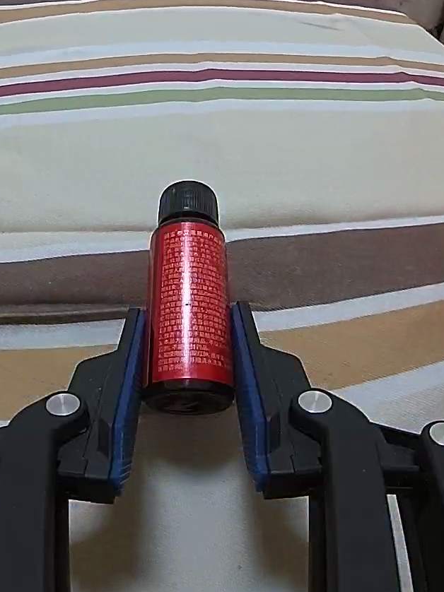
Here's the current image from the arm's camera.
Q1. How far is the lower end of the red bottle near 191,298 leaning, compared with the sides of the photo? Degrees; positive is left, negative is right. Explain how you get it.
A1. Ends: lower 190,415; upper 191,180
Result: 0

